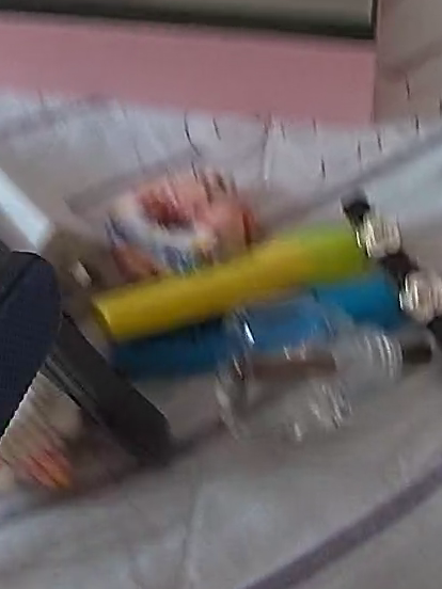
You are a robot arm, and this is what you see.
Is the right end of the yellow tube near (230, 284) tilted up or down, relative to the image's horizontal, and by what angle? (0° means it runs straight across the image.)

Up by 19 degrees.

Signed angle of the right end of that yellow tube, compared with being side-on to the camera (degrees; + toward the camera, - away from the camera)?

-21

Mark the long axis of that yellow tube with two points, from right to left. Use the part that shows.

(361, 237) and (98, 326)

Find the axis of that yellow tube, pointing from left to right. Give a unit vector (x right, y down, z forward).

x=0.89, y=-0.32, z=0.32

